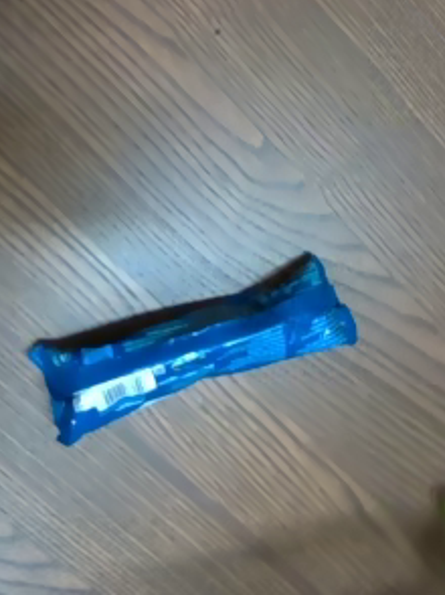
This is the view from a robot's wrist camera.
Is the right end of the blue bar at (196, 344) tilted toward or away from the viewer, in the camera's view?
Away
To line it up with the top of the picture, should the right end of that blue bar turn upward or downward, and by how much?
Turn it 18 degrees down
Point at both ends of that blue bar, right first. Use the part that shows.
(346, 296) and (38, 395)
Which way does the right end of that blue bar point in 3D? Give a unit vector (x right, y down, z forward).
x=0.93, y=-0.28, z=0.21
